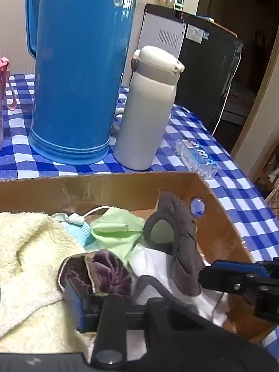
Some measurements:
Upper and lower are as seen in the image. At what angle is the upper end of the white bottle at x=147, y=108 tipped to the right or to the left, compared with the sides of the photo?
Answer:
right by 15 degrees
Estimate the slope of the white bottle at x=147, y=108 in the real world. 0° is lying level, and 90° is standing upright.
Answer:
88 degrees
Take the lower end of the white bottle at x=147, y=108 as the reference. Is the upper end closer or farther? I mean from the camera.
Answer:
closer
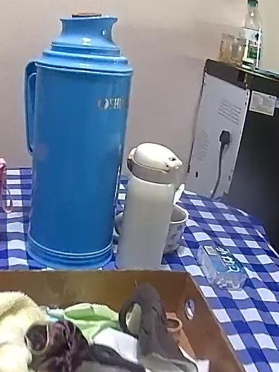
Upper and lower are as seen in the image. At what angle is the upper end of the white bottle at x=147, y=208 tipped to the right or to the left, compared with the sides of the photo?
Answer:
right by 9 degrees
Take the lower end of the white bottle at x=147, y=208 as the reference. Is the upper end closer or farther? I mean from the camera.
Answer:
closer
